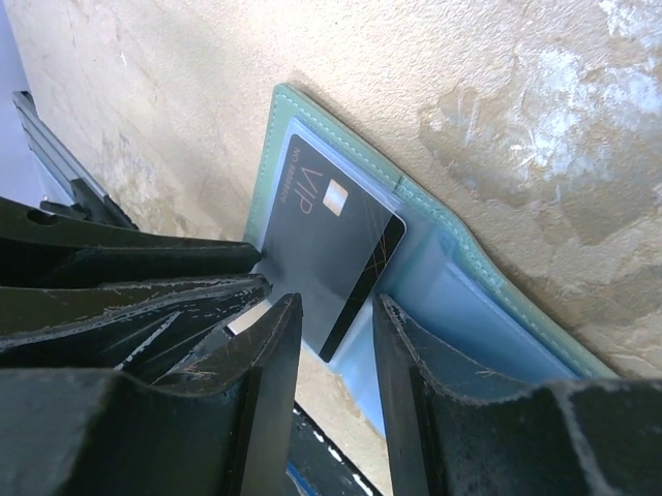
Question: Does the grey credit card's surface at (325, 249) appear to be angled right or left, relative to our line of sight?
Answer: Left

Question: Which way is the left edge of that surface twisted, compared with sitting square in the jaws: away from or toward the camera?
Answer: Away from the camera

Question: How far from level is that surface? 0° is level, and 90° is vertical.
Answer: 2°

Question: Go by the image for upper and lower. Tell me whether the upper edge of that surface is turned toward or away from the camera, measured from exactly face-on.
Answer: Toward the camera

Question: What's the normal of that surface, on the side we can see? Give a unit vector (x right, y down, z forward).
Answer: (-0.69, 0.33, -0.65)

